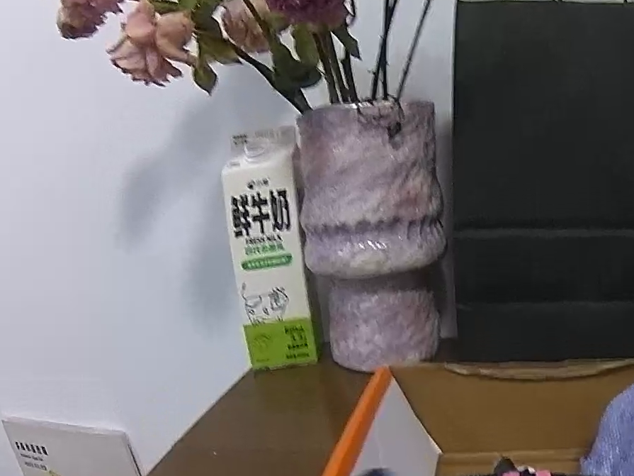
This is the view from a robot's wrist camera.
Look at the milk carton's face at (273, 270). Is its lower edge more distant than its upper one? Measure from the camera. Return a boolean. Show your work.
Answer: Normal (right, down, forward): x=-0.13, y=0.14, z=-0.98
Result: True
